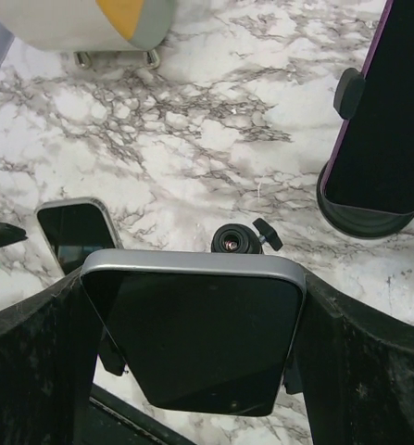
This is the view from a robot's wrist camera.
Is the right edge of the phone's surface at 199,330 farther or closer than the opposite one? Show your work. Normal (right, down, forward): (-0.10, 0.72, -0.68)
Result: Closer
